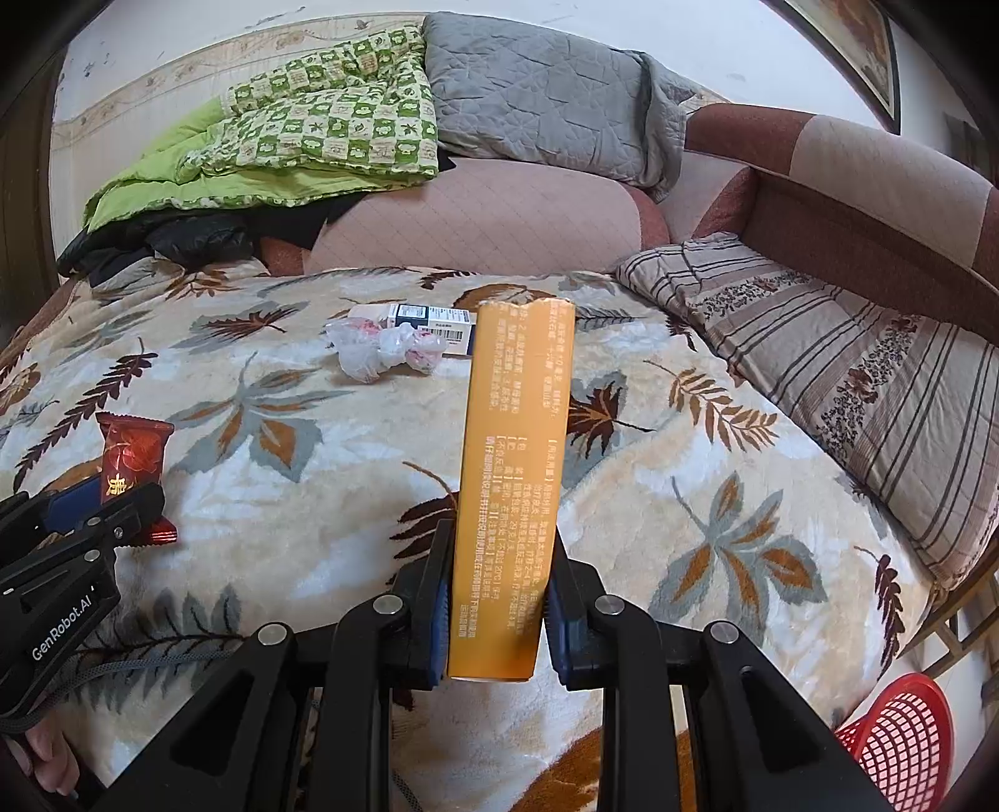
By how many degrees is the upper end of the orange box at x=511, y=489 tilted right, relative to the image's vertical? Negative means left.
5
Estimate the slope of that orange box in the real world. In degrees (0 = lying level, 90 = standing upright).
49°
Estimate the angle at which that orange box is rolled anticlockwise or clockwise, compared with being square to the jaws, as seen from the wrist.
5° clockwise
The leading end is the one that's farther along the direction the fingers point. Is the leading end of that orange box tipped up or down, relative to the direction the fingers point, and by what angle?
74° up
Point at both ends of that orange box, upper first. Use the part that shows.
x=527, y=295 and x=491, y=682
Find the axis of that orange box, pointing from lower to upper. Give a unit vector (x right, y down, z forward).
x=0.09, y=-0.99, z=0.08
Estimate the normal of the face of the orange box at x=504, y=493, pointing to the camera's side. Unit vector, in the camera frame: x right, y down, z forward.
x=0.05, y=-0.08, z=-1.00
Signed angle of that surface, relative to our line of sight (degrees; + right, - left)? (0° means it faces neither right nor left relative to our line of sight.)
3
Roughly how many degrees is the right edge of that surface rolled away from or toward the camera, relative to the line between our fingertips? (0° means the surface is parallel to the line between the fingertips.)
2° away
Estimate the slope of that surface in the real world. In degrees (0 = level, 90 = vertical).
49°
